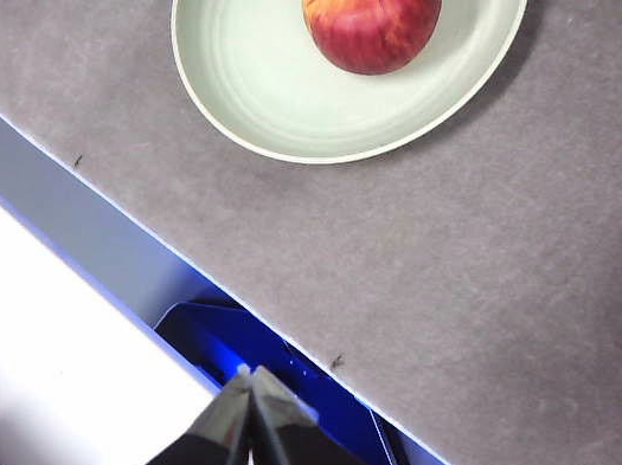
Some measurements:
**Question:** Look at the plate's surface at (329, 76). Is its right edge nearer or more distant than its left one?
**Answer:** nearer

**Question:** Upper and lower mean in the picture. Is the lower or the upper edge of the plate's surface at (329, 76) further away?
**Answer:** upper

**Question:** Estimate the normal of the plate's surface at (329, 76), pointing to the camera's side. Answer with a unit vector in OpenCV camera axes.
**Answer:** x=-0.20, y=-0.24, z=-0.95

